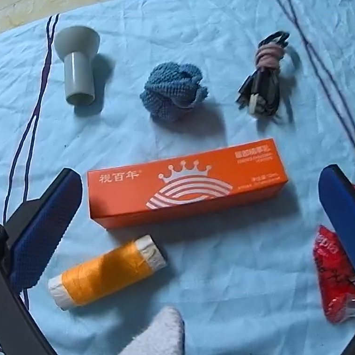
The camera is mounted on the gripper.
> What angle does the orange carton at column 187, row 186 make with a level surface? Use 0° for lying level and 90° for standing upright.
1°
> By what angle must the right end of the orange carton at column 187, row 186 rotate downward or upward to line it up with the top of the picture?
turn it downward by 10°
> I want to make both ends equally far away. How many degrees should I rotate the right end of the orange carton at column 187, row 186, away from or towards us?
turn it towards us by 3°
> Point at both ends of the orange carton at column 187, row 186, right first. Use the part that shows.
column 285, row 164 and column 87, row 200
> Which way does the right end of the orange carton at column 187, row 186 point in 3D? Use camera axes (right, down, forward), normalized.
x=0.98, y=-0.18, z=0.02
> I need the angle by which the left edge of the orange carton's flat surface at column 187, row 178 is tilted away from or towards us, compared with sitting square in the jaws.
0°
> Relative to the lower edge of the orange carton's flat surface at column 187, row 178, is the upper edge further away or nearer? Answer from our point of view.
further away
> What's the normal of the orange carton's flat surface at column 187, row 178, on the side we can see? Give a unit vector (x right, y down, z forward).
x=-0.05, y=-0.34, z=-0.94
